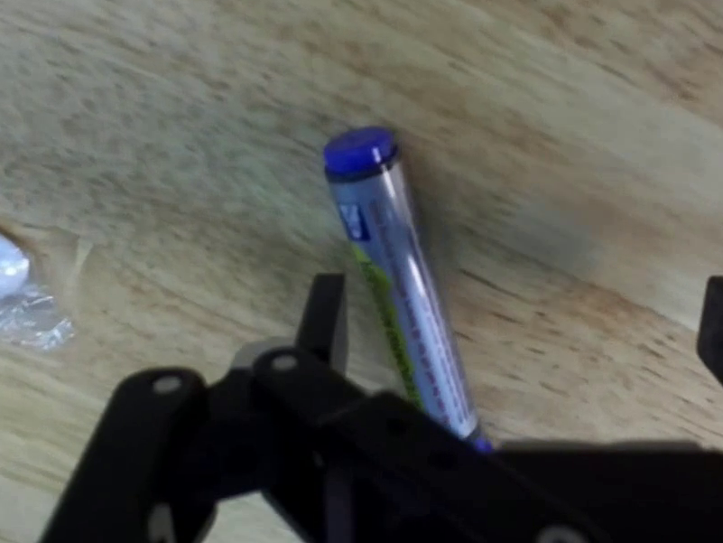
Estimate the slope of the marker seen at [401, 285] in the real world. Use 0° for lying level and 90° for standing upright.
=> 1 deg.
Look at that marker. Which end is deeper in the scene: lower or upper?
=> The lower end.
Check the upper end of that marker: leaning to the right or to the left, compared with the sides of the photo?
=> To the left.
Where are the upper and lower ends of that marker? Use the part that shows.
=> [348, 131] and [458, 447]
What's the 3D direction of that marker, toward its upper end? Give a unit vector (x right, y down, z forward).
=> x=-0.31, y=-0.84, z=-0.45
